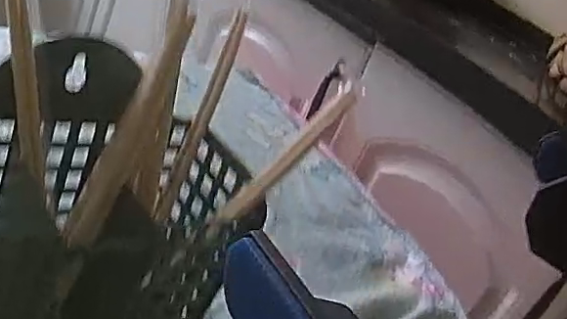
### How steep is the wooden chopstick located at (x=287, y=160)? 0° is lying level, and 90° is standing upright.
65°

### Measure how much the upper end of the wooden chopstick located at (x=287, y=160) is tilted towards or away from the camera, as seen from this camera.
6° towards

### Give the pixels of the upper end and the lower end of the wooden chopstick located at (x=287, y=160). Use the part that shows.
(x=356, y=87) and (x=214, y=229)

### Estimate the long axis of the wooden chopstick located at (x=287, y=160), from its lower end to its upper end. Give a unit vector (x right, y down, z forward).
[0.72, -0.68, -0.11]

